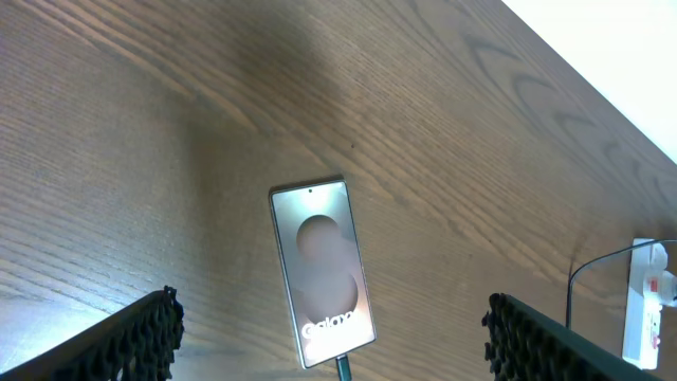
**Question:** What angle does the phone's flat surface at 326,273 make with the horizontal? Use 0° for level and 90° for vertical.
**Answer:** 2°.

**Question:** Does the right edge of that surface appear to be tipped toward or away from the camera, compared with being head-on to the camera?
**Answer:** Away.

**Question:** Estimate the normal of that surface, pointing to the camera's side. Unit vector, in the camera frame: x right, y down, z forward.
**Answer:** x=0.42, y=-0.08, z=-0.90

